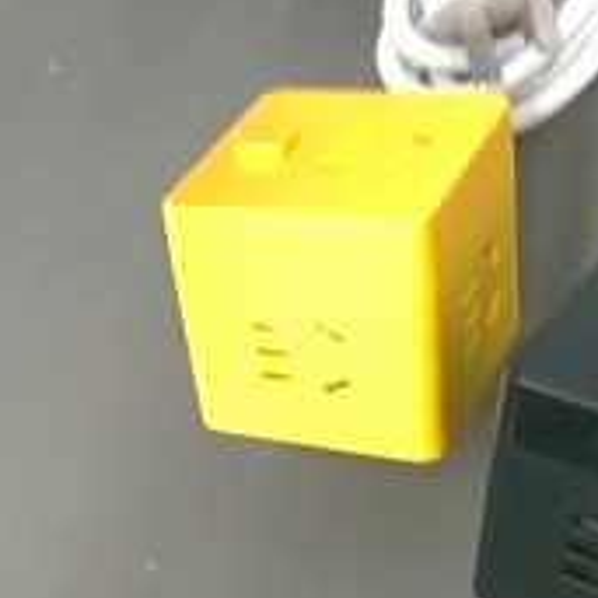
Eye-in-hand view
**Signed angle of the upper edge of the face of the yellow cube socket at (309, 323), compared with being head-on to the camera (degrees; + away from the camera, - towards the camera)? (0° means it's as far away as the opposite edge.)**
-34

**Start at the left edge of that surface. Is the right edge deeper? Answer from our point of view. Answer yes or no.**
No.

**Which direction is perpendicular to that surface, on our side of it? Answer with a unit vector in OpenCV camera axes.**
x=-0.34, y=0.51, z=-0.79

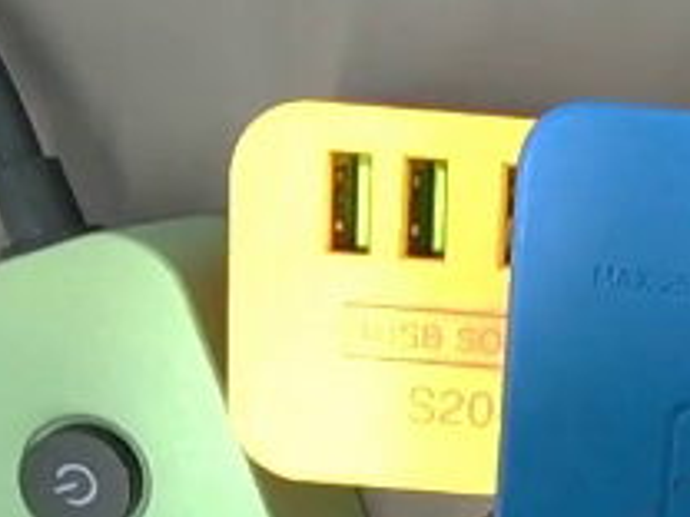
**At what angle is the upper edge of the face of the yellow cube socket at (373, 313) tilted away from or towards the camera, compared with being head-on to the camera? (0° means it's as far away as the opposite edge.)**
Towards the camera by 6°.

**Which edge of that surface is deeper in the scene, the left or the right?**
The left edge.

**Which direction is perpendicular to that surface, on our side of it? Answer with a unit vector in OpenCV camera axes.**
x=-0.33, y=0.06, z=-0.94

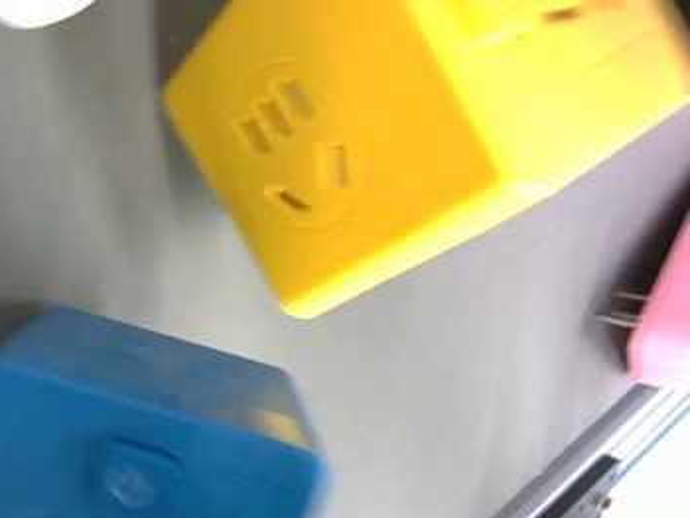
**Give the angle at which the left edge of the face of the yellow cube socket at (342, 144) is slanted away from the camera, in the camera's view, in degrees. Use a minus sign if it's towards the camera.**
37

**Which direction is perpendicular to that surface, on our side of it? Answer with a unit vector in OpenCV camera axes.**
x=-0.58, y=0.32, z=-0.75

